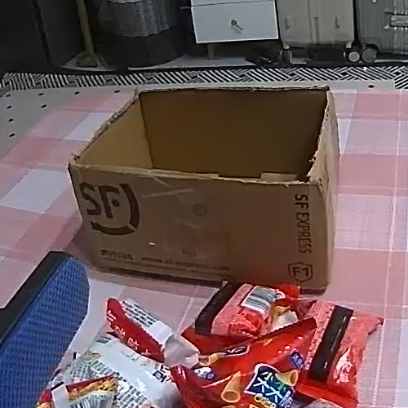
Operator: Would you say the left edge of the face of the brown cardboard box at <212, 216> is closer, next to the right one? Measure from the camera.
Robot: No
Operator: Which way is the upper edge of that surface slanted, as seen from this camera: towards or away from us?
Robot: Towards
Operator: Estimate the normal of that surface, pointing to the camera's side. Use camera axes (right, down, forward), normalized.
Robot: [-0.31, 0.59, -0.75]
